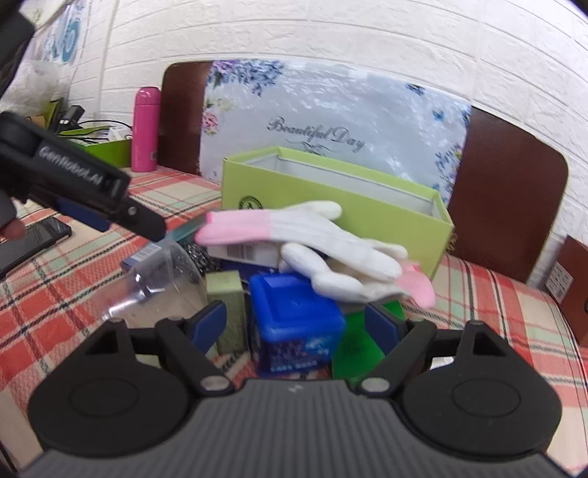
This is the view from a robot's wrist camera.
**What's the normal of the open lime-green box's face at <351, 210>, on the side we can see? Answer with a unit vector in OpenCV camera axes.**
x=-0.39, y=0.40, z=-0.83

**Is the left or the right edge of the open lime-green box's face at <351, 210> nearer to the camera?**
Right.

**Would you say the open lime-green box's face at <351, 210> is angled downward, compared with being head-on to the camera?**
Yep.

